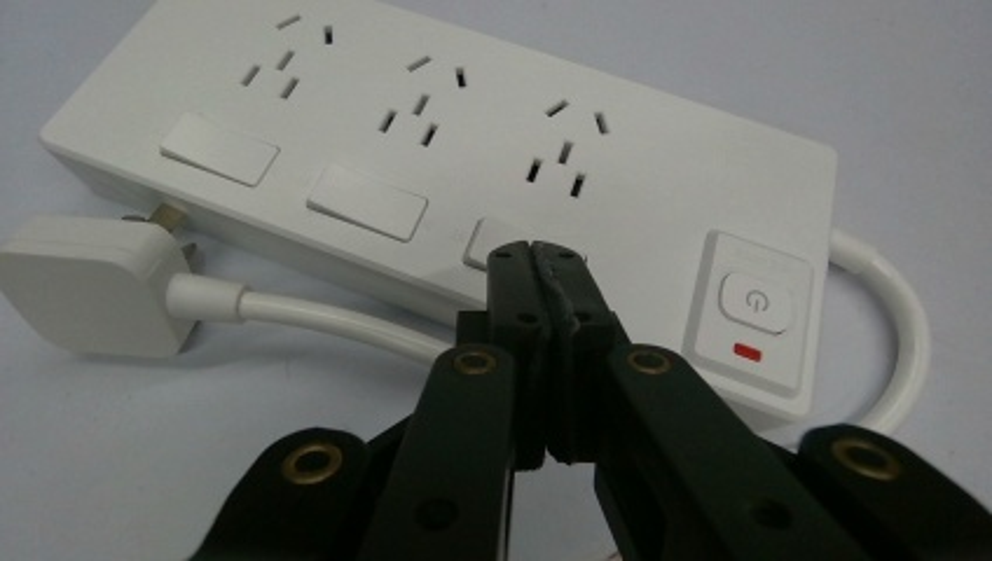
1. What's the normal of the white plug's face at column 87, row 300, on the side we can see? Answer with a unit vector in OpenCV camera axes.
[-0.03, 0.68, -0.73]
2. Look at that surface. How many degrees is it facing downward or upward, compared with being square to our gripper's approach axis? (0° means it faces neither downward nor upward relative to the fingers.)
26 deg downward.
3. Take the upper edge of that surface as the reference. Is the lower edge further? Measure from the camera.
Yes.
